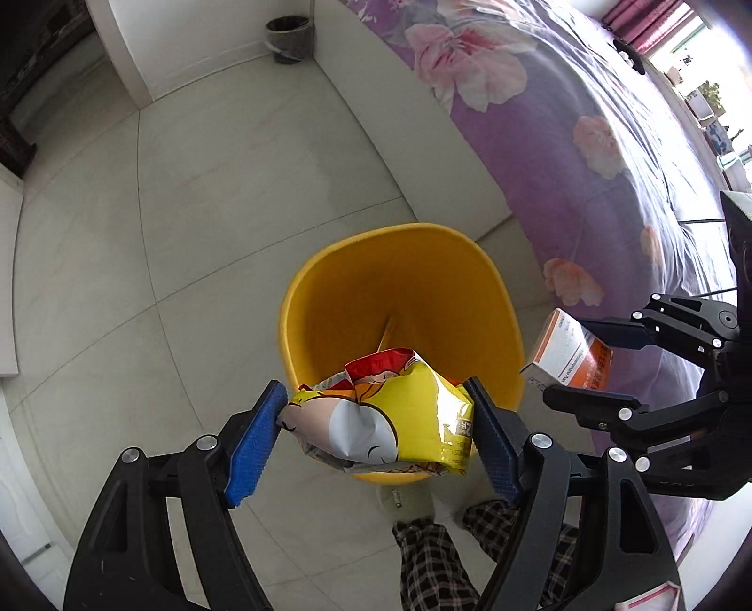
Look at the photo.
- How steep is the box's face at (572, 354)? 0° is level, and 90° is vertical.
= 29°
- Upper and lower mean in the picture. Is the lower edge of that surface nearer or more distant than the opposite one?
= Nearer
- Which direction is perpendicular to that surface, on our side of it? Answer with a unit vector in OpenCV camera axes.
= [0.03, -0.61, -0.79]
